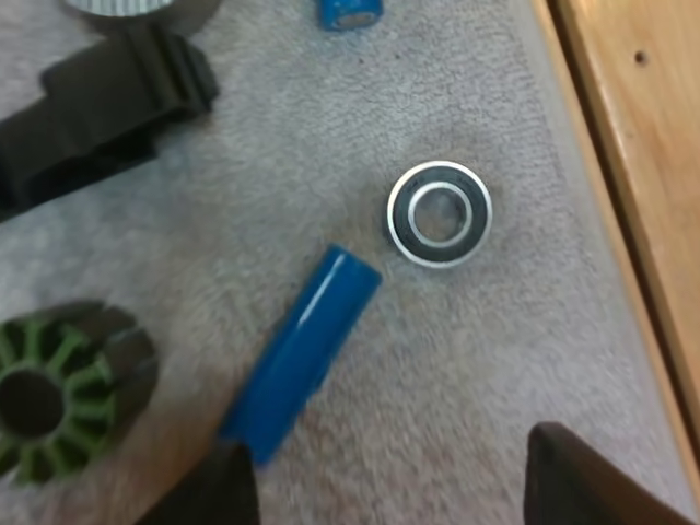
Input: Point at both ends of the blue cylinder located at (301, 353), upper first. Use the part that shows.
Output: (359, 259) and (239, 454)
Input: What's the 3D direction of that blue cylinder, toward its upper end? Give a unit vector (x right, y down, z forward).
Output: [0.52, -0.85, -0.01]
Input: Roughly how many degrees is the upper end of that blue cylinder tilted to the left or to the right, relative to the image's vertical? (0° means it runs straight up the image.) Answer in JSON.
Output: {"direction": "right", "degrees": 32}
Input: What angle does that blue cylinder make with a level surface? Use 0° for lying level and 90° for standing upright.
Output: 1°
